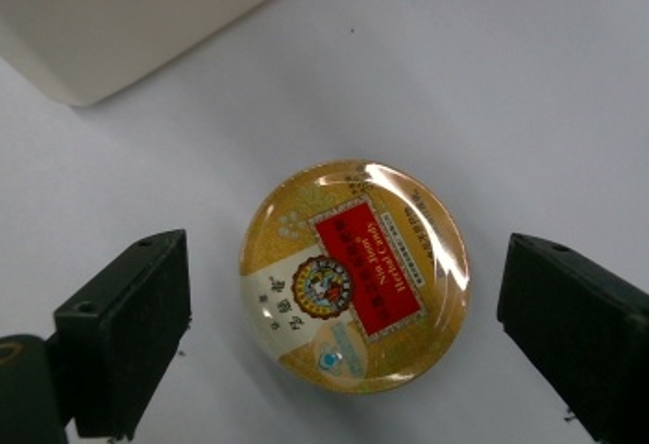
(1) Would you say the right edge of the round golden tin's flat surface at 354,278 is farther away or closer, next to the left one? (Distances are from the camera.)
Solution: Farther away.
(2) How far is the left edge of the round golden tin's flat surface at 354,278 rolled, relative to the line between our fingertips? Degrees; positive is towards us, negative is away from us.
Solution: 4
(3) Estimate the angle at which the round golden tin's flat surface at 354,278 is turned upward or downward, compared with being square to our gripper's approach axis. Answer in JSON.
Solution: {"direction": "up", "degrees": 30}
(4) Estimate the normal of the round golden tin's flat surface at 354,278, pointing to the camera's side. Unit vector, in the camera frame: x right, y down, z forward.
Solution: (0.12, -0.21, -0.97)
